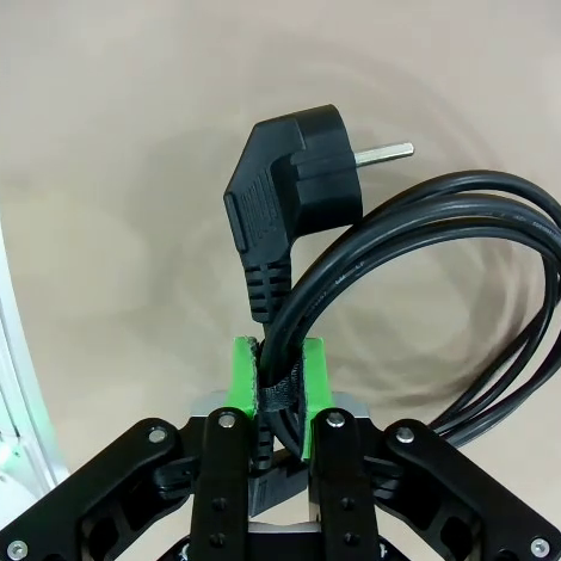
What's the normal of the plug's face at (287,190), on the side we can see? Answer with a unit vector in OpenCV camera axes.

x=0.02, y=0.35, z=-0.94

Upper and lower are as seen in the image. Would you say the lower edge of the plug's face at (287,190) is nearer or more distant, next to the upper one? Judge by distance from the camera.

more distant

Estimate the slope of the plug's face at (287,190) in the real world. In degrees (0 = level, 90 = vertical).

1 degree

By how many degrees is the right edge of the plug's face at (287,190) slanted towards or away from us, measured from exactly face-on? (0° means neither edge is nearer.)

2 degrees away

